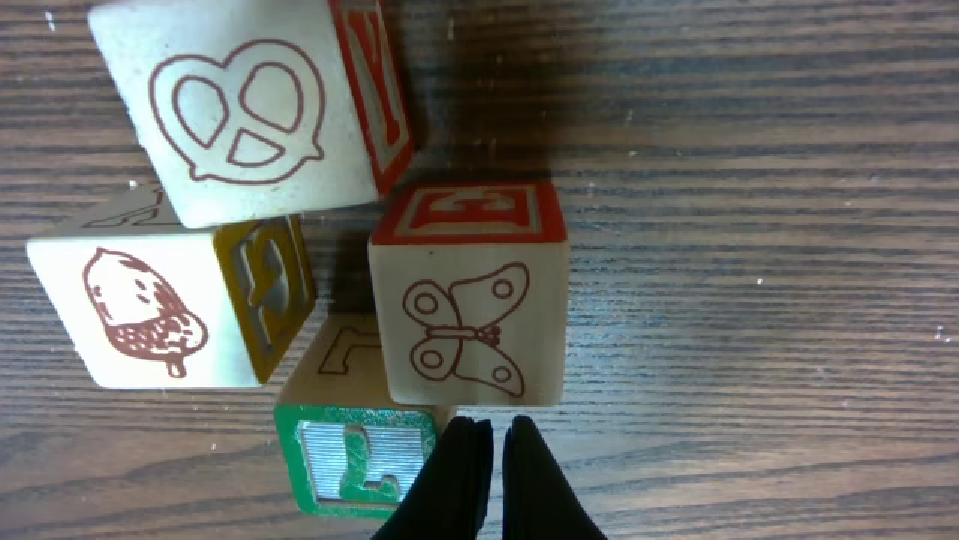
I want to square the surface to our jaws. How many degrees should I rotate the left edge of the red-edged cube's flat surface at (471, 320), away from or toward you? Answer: turn it 3 degrees toward me
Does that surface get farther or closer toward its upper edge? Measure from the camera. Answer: closer
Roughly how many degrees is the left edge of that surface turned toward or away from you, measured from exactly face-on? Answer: 5 degrees away
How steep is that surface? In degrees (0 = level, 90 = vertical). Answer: 1 degree
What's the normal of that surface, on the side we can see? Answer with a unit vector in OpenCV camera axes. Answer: x=-0.06, y=0.43, z=-0.90
